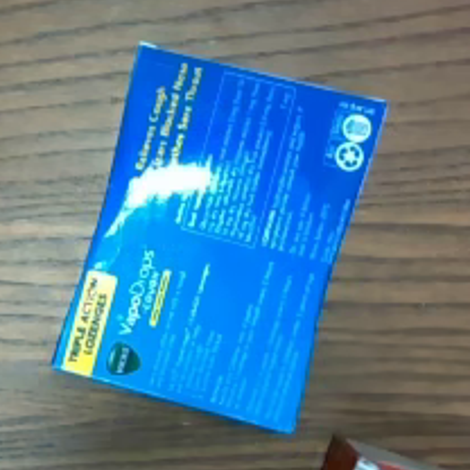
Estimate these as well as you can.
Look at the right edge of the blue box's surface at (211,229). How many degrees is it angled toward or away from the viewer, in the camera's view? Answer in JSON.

{"direction": "away", "degrees": 6}

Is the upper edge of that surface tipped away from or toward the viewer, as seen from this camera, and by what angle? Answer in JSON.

{"direction": "away", "degrees": 5}

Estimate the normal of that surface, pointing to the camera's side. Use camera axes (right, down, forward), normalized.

(0.14, -0.07, -0.99)

